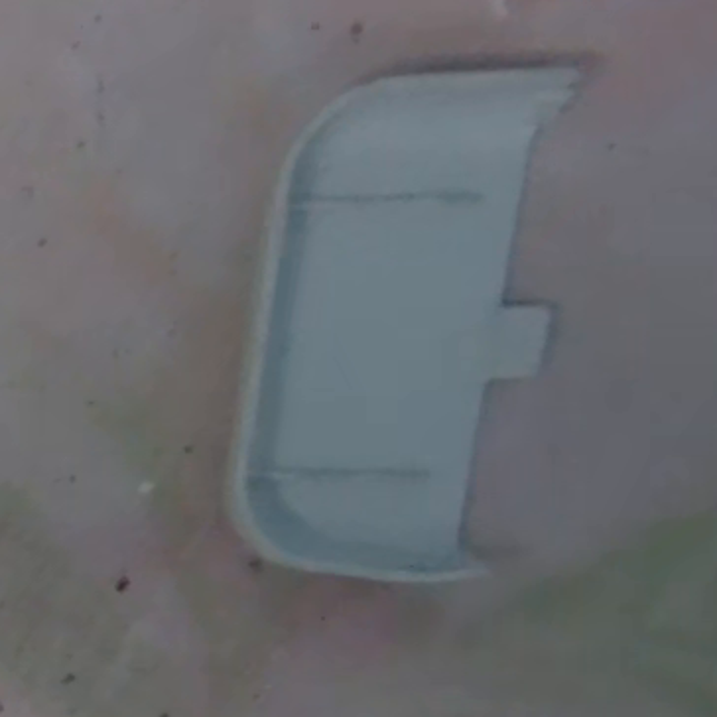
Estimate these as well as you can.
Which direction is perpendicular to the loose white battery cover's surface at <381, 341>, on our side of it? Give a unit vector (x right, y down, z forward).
[0.41, -0.11, -0.90]
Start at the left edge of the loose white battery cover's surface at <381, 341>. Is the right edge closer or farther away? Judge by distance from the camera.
farther away
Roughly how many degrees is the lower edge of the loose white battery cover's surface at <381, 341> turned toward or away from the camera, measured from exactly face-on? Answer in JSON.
{"direction": "toward", "degrees": 8}
